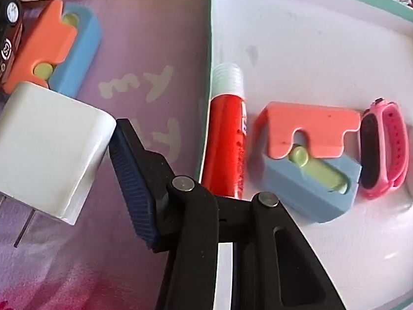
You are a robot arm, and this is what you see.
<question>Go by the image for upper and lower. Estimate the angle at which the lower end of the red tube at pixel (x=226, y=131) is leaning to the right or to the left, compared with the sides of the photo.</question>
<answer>left by 4 degrees</answer>
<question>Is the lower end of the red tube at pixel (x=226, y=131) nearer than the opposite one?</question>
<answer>yes</answer>
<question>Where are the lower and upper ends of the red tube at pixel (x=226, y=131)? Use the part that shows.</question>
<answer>(x=218, y=197) and (x=227, y=63)</answer>
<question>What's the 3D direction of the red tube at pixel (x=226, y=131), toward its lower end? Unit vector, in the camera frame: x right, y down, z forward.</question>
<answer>(-0.09, 0.89, -0.44)</answer>
